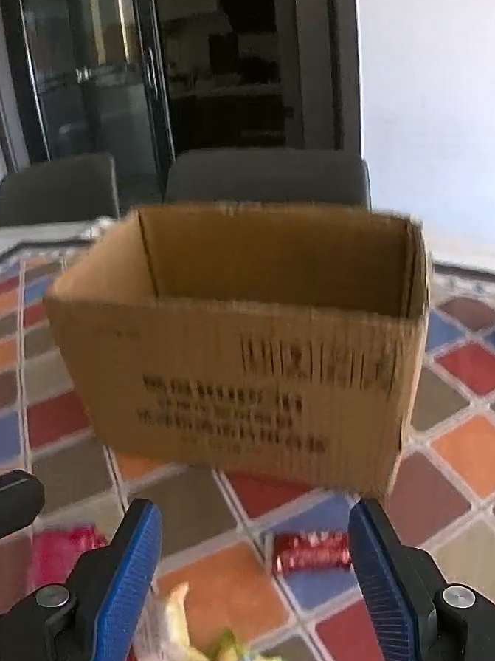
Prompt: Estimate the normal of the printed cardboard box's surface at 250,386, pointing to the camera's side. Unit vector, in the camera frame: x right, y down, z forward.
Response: x=-0.29, y=0.59, z=-0.76

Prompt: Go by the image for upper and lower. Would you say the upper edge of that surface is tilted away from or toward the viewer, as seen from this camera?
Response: Toward

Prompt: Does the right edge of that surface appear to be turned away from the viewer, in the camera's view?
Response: No

